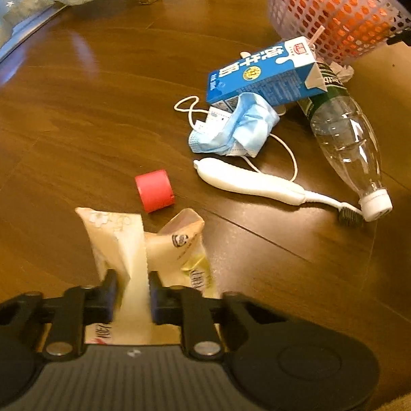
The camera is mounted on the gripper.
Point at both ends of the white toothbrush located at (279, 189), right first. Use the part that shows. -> (363, 214) and (192, 168)
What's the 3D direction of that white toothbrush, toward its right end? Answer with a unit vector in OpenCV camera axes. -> (0.97, 0.23, -0.07)
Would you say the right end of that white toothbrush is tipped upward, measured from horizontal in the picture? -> no
